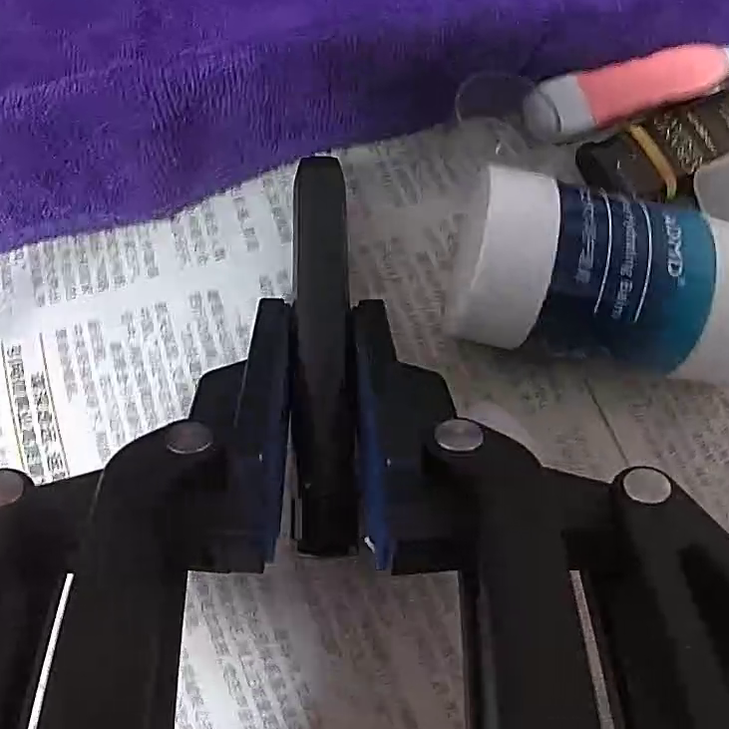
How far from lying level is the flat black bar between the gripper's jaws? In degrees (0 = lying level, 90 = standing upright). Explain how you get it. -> Ends: upper 315,156; lower 328,556
Axis, lower to upper (right, down, forward): x=-0.05, y=-0.98, z=0.17
Up: x=0.08, y=-0.22, z=-0.97
Result: 3°
